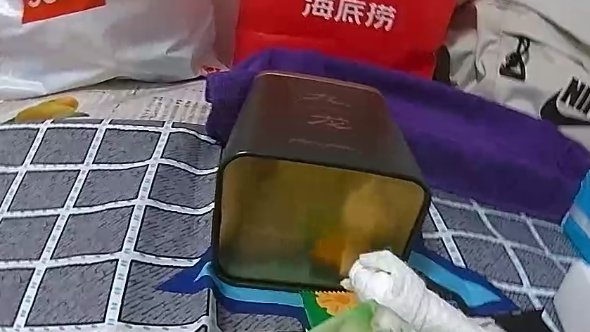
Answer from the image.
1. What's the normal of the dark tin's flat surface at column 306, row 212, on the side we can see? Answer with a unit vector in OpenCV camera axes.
x=-0.02, y=0.45, z=-0.89
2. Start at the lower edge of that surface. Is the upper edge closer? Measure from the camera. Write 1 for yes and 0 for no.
1
